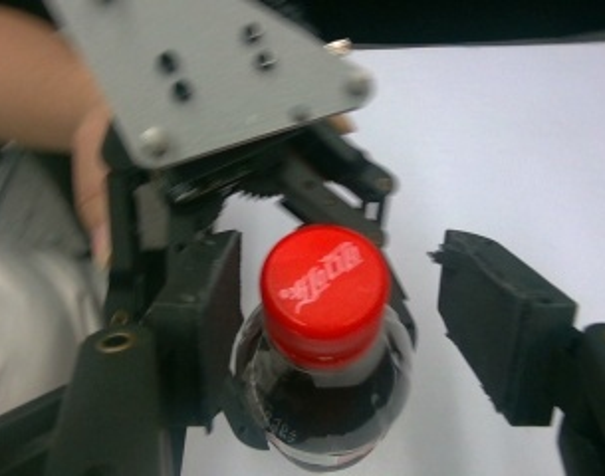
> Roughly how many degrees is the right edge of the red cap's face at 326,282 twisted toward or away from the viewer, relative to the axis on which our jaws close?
2 degrees toward
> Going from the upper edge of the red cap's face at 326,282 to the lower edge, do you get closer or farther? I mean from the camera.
closer
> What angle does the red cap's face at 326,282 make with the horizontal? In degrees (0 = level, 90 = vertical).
3 degrees
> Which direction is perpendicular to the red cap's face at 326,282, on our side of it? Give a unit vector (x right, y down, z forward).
[-0.03, -0.55, -0.83]
